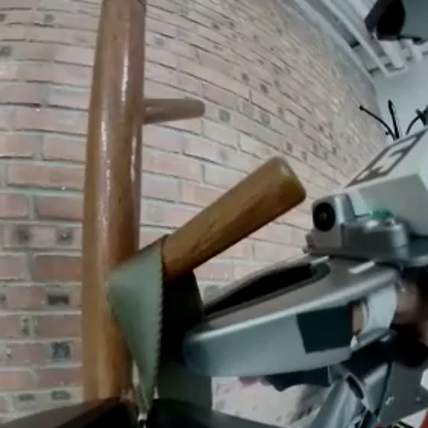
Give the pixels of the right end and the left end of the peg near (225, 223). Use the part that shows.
(296, 174) and (160, 268)

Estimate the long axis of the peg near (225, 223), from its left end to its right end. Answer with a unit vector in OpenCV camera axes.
[0.78, -0.57, -0.24]

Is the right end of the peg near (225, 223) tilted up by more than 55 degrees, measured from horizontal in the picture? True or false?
False.

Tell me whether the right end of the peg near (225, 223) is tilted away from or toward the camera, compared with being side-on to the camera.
Toward.

